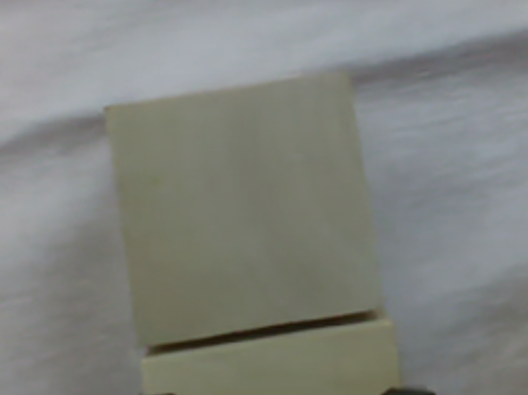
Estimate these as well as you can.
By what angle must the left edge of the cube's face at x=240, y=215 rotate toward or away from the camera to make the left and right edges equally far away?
0°

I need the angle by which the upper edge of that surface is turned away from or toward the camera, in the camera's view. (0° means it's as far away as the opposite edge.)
Toward by 1°

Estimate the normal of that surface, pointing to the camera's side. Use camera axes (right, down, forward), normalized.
x=0.03, y=0.01, z=-1.00

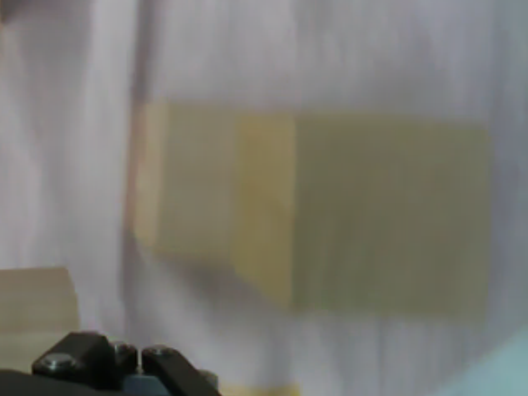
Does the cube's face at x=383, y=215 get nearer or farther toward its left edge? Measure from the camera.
Nearer

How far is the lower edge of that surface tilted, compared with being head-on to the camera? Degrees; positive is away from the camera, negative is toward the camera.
7

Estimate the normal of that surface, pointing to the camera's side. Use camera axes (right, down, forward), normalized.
x=0.30, y=0.10, z=-0.95

